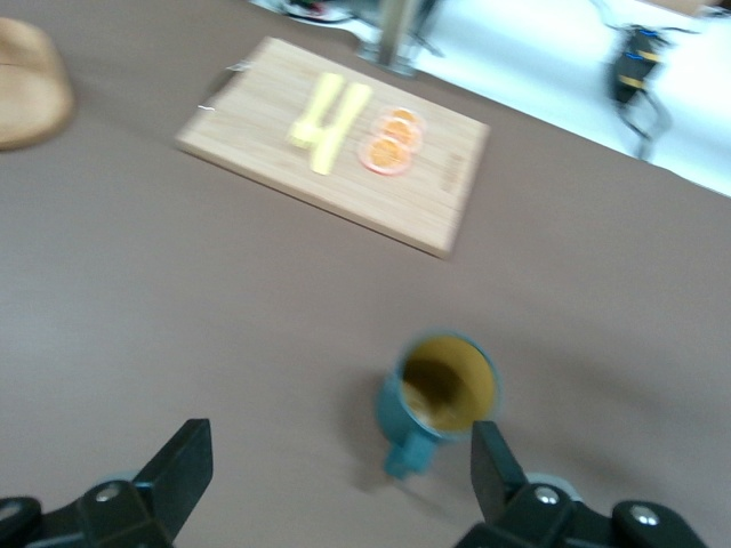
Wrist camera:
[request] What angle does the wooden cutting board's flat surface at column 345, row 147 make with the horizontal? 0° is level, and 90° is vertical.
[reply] 1°
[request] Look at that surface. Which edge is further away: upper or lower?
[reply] the upper edge
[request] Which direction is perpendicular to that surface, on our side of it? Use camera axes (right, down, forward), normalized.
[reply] (0.18, -0.49, -0.85)
